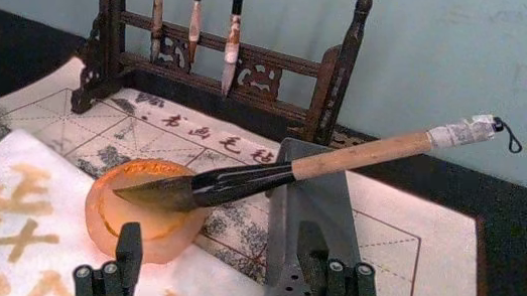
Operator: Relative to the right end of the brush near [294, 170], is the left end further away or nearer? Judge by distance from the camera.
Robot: further away
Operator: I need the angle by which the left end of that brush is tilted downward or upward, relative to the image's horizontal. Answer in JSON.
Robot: {"direction": "down", "degrees": 12}
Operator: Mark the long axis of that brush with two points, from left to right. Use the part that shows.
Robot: [116, 207] and [503, 125]
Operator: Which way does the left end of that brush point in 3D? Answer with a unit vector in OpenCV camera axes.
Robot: x=-0.94, y=0.23, z=0.26
